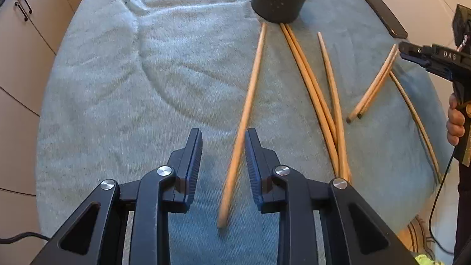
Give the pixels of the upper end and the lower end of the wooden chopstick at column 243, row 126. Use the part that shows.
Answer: column 264, row 22 and column 217, row 227
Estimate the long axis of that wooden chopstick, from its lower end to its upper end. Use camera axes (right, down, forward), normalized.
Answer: x=0.22, y=-0.93, z=0.29
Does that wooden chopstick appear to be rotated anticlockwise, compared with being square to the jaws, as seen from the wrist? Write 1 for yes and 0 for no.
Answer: 0
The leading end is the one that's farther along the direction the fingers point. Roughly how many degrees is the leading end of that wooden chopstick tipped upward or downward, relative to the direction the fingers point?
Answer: 44° upward.
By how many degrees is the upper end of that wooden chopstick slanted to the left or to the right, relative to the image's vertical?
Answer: 13° to the right.
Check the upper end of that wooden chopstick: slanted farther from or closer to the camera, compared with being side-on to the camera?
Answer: Farther from the camera.
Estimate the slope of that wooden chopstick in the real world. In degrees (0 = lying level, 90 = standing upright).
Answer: 0°.
